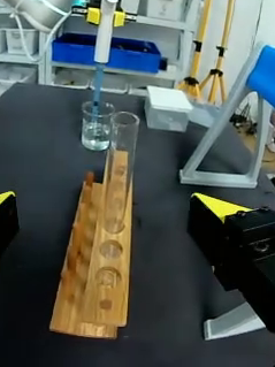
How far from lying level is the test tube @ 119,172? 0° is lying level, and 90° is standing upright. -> 88°
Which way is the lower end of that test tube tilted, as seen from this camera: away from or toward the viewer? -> away
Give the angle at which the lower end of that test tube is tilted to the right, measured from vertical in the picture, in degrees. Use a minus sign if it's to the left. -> -8
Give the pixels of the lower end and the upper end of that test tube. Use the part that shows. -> 111,232 and 127,112
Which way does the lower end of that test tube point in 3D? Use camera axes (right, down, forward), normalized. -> (-0.14, 0.73, 0.66)
